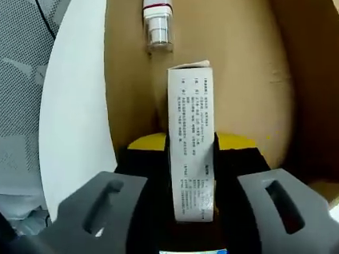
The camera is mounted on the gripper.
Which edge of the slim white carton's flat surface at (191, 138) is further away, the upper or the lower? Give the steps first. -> Normal (right, down, forward): x=-0.11, y=0.15, z=-0.98
Result: lower
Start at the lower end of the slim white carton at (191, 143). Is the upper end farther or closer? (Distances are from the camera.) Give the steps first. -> Ends: upper (187, 61); lower (195, 222)
Axis, lower to upper (right, down, forward): x=-0.04, y=-0.99, z=-0.15
Result: closer
